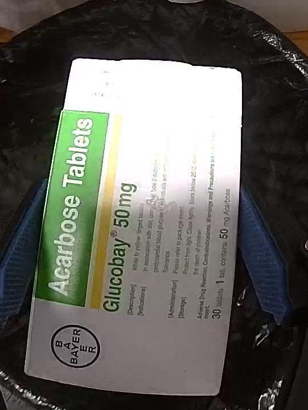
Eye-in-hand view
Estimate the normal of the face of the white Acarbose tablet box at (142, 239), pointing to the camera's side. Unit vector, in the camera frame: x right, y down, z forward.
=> [0.05, -0.12, -0.99]
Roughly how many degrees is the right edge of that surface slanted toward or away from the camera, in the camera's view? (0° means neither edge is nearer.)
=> 1° away from the camera
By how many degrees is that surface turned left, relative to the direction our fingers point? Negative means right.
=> 1
